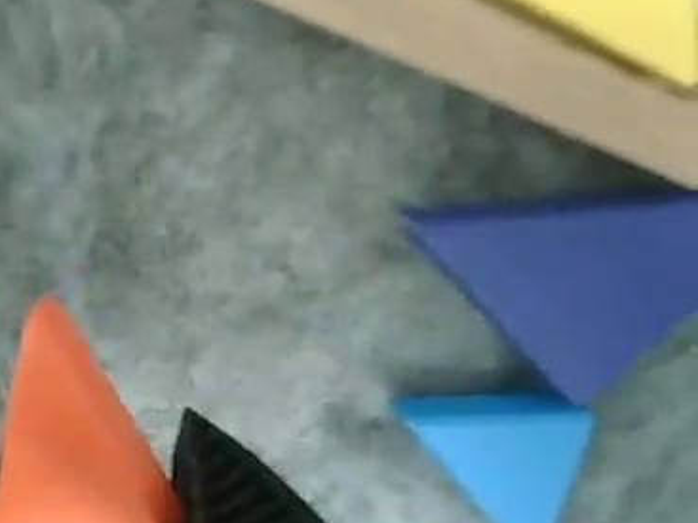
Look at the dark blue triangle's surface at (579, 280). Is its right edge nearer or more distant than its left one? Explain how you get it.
Normal (right, down, forward): x=0.34, y=0.38, z=-0.86
Result: More distant

